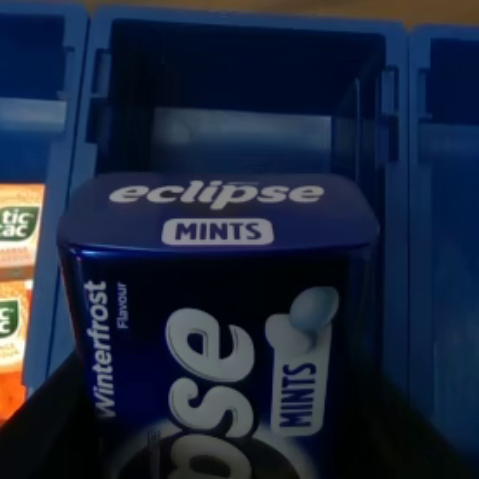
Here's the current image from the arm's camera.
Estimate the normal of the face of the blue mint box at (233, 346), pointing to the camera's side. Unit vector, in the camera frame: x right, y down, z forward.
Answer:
(0.03, 0.43, -0.90)
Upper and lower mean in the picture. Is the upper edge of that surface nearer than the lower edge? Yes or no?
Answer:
yes
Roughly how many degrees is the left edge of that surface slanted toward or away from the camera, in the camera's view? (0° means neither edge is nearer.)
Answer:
2 deg toward
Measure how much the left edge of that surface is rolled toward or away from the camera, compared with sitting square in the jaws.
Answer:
2 deg toward
